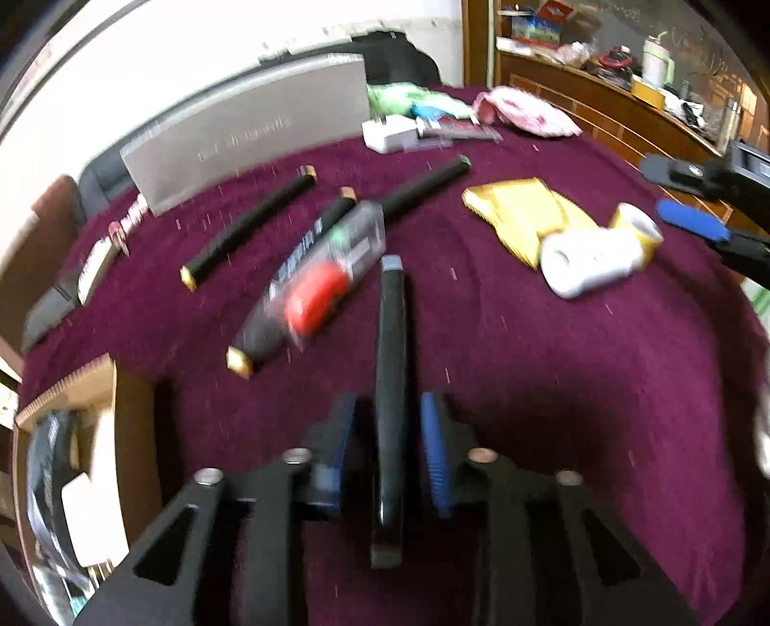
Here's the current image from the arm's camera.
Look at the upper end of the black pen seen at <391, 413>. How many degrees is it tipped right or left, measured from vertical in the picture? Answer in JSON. {"direction": "right", "degrees": 1}
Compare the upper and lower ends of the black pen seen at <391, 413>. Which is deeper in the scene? Upper
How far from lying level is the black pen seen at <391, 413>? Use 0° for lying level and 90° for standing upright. 4 deg
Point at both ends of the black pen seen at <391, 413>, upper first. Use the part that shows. <393, 254> and <388, 569>
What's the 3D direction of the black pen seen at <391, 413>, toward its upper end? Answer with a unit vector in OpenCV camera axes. (0.03, -0.78, 0.62)
